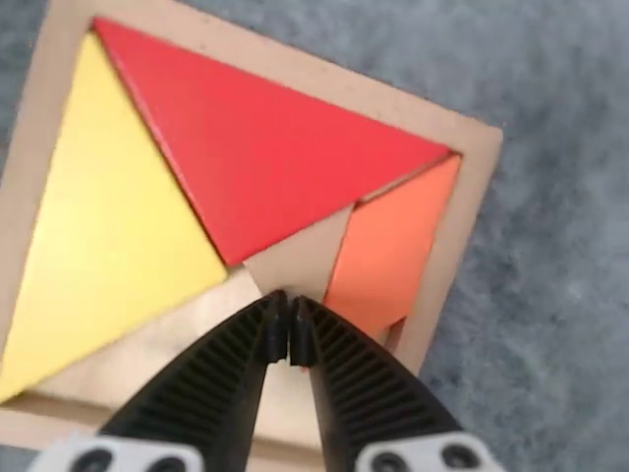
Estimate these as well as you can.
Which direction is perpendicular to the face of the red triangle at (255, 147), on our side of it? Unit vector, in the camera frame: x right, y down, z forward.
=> x=0.14, y=0.14, z=-0.98
